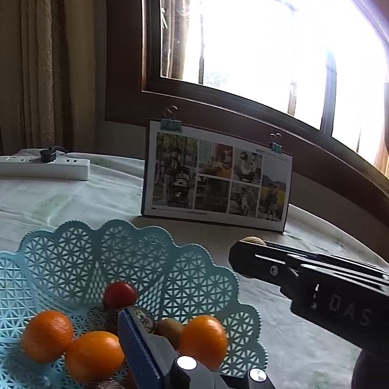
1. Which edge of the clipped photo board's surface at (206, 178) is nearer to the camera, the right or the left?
left
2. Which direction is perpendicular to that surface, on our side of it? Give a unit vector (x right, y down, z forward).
[0.40, 0.13, -0.91]
